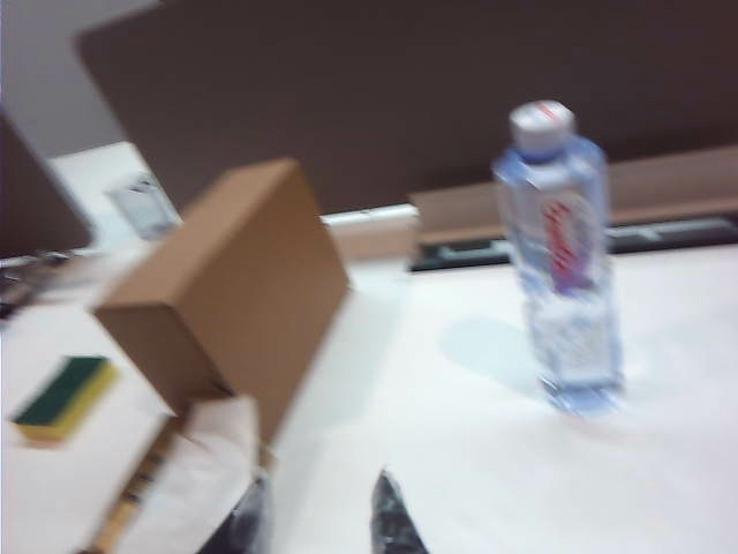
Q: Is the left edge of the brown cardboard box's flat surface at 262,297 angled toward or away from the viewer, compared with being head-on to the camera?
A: toward
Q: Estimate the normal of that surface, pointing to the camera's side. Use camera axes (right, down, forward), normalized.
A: (0.90, -0.08, -0.44)
